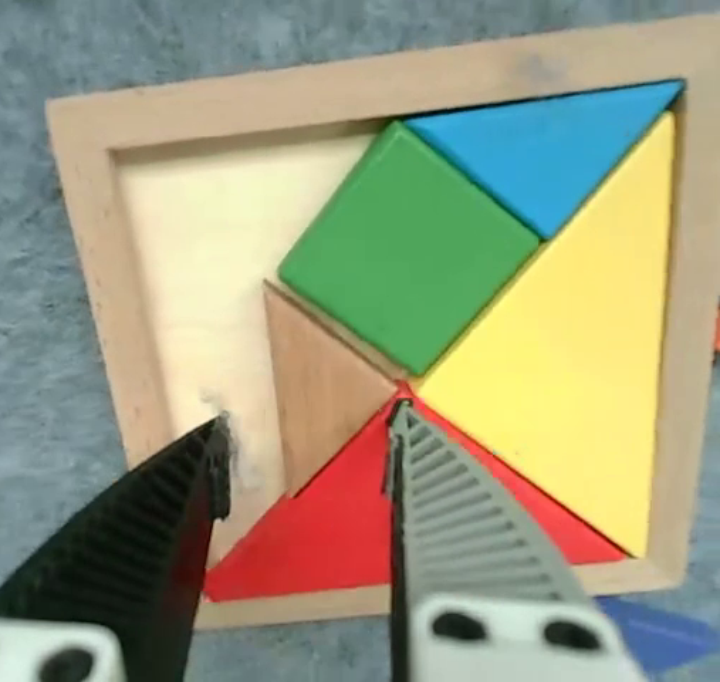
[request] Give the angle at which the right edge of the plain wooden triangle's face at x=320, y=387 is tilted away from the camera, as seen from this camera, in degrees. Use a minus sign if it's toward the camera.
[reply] 3
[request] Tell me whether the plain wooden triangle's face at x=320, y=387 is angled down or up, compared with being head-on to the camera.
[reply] Down
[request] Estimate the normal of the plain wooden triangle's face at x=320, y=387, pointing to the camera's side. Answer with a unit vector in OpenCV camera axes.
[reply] (0.11, 0.35, -0.93)
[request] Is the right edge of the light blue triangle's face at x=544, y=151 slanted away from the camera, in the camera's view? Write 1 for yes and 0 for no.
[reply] 1
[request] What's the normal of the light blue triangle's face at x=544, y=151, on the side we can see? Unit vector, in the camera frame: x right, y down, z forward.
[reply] (0.14, 0.30, -0.94)
